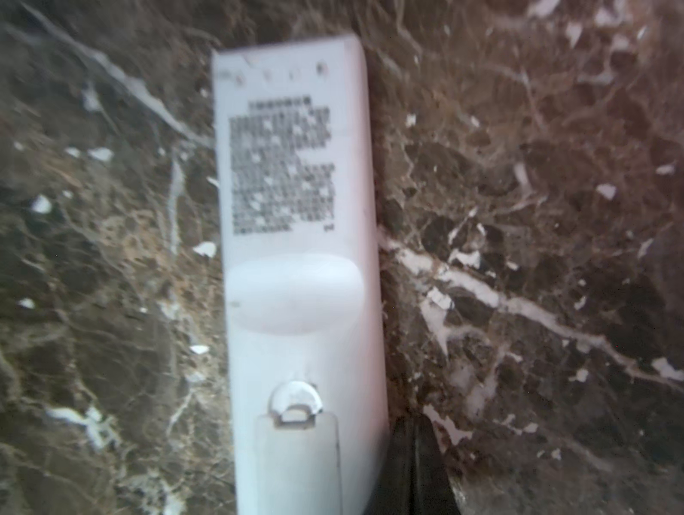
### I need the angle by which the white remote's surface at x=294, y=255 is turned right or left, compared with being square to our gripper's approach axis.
Left by 5°

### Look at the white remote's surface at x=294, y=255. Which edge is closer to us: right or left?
Right

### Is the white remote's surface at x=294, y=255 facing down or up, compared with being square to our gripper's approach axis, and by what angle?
Up by 28°

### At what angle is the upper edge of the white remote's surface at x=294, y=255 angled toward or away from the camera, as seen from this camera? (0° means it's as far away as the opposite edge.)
Away by 3°

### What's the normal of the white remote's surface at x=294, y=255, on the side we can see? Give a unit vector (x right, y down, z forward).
x=-0.29, y=-0.04, z=-0.95

